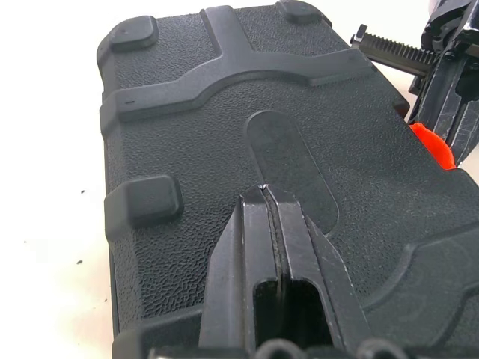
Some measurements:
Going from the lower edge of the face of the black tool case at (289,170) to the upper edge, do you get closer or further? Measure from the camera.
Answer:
further
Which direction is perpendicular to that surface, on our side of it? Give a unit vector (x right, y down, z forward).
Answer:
x=0.05, y=-0.50, z=-0.87
